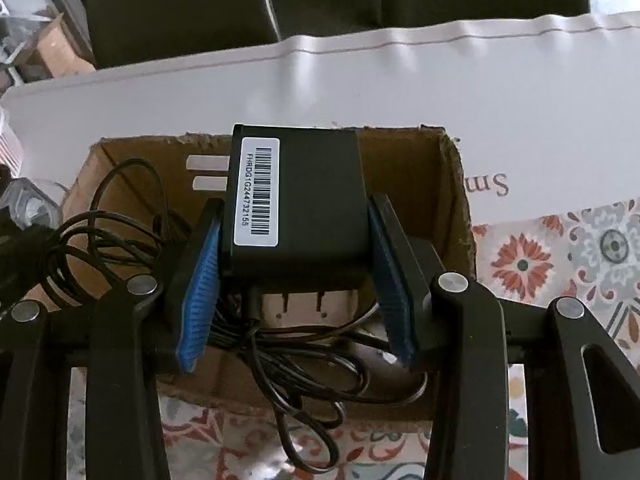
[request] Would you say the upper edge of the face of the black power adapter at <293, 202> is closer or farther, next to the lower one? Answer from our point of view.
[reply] Farther
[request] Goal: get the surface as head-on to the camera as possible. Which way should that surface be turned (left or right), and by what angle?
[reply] Turn it left by 3°
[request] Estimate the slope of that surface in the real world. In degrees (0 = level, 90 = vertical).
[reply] 16°
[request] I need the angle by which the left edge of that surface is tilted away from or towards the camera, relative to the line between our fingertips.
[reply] Towards by 2°
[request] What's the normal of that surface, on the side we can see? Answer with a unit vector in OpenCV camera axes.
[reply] x=0.09, y=-0.43, z=-0.90
